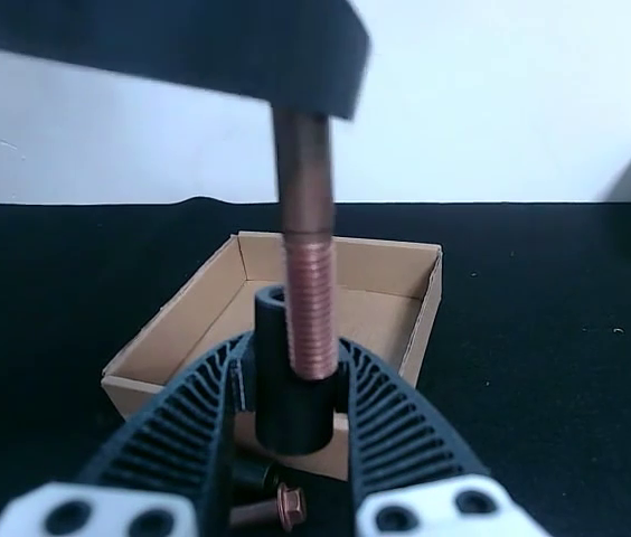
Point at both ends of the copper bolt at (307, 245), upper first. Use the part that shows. (303, 107) and (311, 380)
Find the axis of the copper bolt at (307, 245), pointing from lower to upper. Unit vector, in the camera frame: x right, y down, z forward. (-0.02, -0.84, -0.53)
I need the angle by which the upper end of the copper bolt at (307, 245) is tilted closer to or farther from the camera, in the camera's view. 32 degrees closer
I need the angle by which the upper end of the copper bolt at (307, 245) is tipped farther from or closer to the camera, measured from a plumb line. 1 degree closer
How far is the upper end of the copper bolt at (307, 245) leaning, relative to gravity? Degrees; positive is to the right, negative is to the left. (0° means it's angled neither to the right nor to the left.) 8
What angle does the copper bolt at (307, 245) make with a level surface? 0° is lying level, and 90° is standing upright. 82 degrees
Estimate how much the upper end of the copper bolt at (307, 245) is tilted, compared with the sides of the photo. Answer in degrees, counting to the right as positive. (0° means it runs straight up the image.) -2
